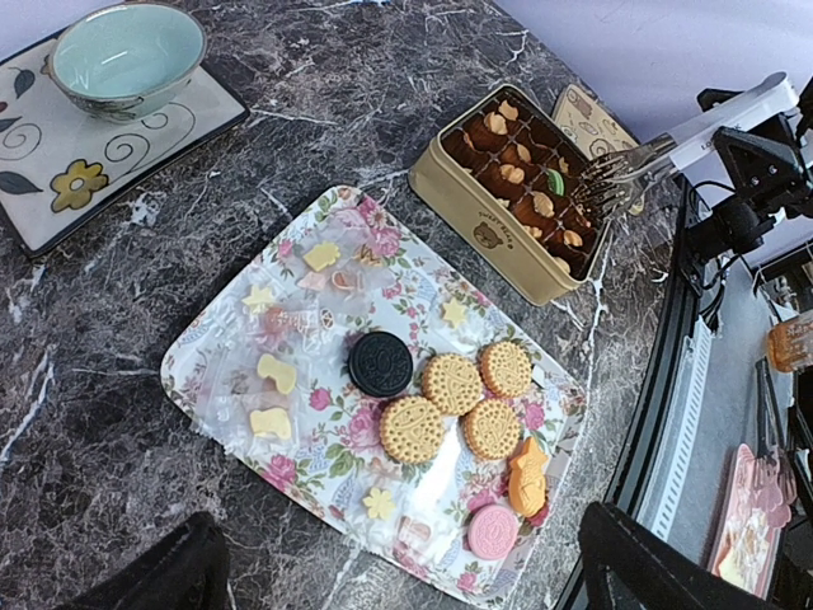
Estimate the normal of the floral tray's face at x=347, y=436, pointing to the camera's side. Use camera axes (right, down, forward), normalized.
[0.45, -0.32, -0.83]
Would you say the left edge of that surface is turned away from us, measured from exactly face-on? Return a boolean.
False
